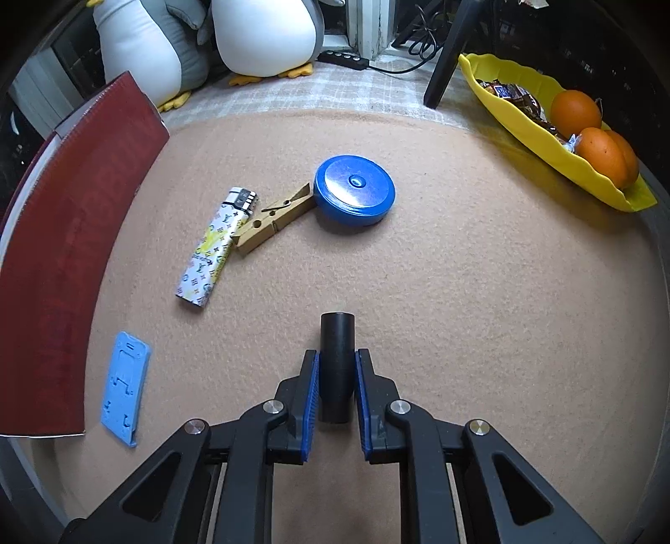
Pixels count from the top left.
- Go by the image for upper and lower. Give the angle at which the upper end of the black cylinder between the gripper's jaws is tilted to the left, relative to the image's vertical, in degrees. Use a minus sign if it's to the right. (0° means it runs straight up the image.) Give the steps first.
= Ends: upper (x=338, y=312); lower (x=336, y=423)
Result: -1
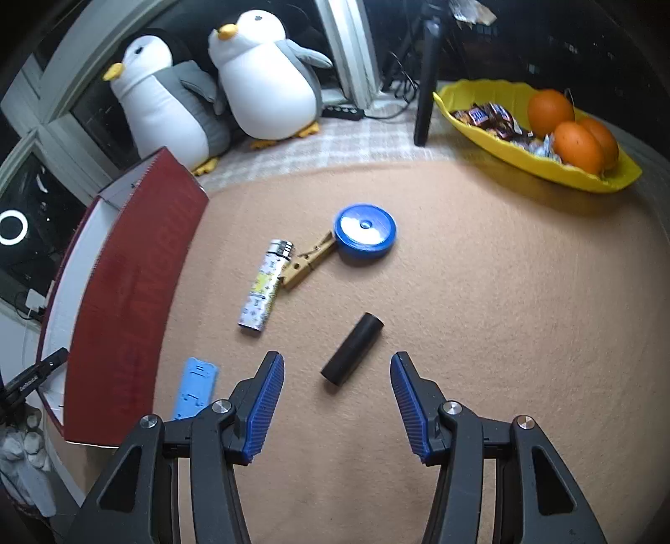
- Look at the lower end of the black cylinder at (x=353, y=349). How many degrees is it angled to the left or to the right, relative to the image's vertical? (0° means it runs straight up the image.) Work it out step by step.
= Ends: lower (x=330, y=381); upper (x=376, y=317)
Result: left by 35 deg
